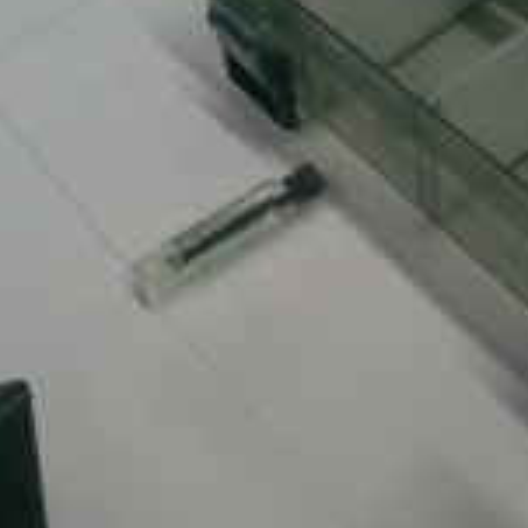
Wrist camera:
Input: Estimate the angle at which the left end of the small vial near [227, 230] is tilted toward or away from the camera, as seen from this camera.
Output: toward by 2°
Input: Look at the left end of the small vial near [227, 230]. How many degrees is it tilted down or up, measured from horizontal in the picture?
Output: down by 32°
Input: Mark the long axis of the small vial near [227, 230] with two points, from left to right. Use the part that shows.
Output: [137, 287] and [318, 174]
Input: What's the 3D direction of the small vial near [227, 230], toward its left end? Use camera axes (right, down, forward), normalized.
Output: [-0.85, 0.53, -0.05]
